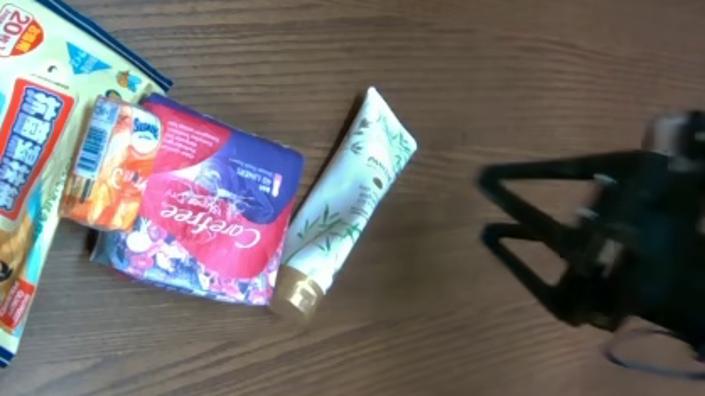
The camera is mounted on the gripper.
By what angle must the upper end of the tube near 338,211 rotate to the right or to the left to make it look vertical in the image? turn it 30 degrees left
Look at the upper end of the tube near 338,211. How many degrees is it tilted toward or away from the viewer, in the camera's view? 33 degrees away
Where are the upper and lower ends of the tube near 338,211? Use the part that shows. 402,101 and 279,313
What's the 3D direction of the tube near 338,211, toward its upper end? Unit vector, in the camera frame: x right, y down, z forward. x=0.40, y=-0.74, z=0.54
